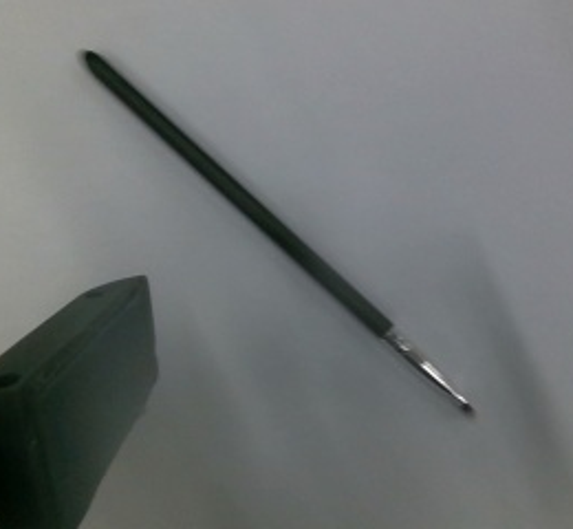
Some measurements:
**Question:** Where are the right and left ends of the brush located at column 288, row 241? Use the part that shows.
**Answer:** column 474, row 411 and column 83, row 53

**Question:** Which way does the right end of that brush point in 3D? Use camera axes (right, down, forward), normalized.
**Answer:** x=0.74, y=0.67, z=0.01

